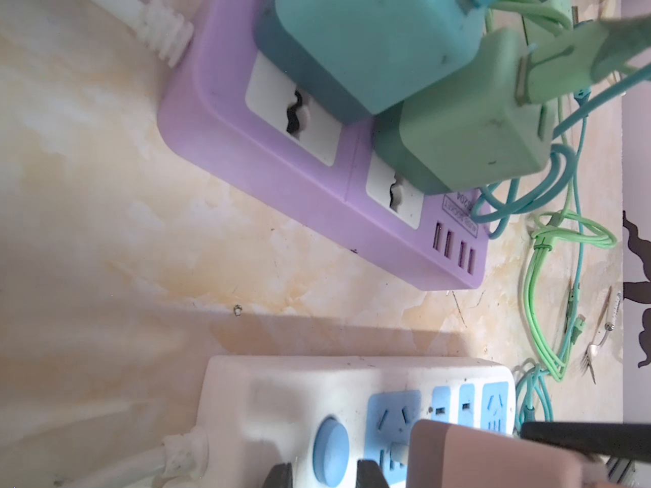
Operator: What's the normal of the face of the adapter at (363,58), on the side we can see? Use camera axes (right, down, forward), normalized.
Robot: x=-0.25, y=0.93, z=-0.28
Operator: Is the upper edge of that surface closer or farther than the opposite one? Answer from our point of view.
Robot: closer
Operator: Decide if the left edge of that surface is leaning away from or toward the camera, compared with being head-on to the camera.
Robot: away
